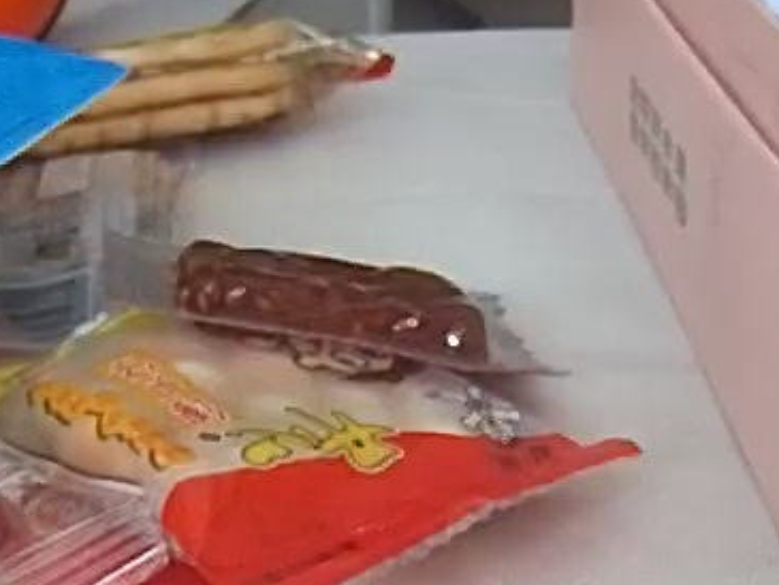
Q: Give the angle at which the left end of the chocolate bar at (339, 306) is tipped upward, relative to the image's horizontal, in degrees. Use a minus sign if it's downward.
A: 10
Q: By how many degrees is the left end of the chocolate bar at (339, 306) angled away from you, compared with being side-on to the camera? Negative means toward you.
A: 6
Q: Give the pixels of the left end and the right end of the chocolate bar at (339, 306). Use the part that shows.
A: (170, 276) and (508, 338)
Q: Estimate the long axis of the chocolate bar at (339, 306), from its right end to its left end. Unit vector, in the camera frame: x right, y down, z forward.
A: (-0.98, -0.18, 0.08)
